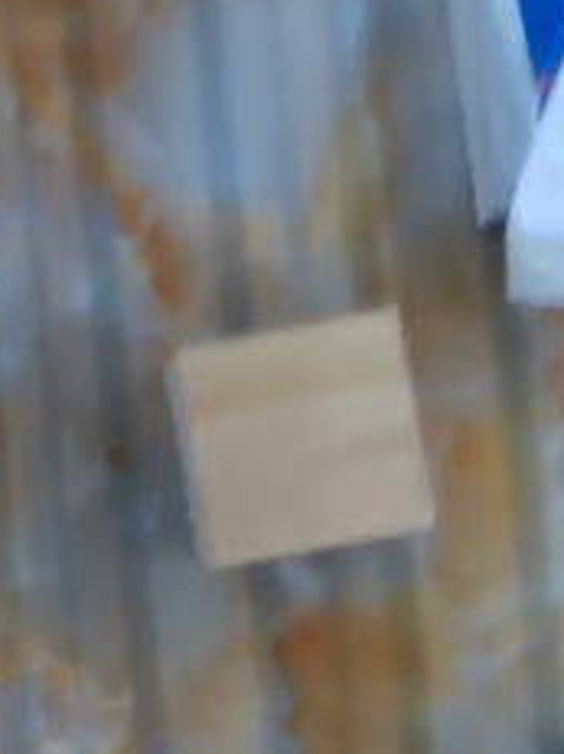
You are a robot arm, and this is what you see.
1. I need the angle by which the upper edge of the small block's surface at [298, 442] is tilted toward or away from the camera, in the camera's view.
2 degrees away.
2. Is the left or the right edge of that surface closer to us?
Left.
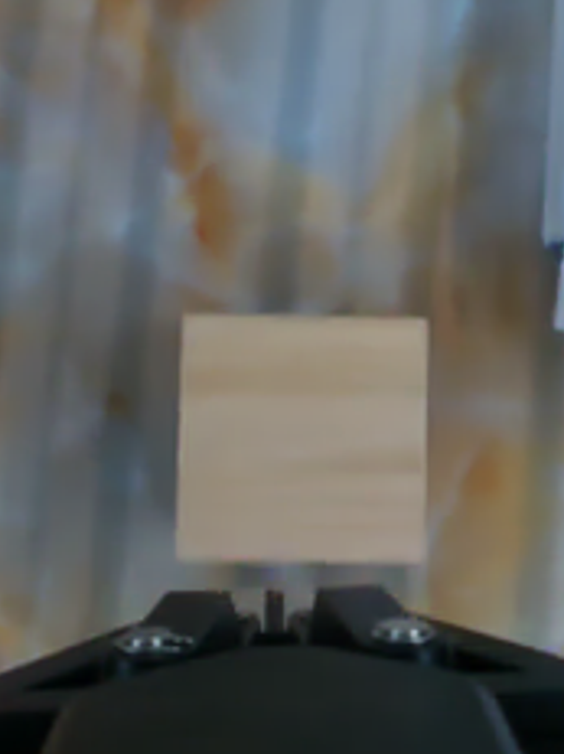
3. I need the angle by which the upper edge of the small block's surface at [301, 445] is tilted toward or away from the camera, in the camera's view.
3 degrees toward.
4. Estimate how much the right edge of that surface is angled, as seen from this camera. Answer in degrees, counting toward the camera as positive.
-4
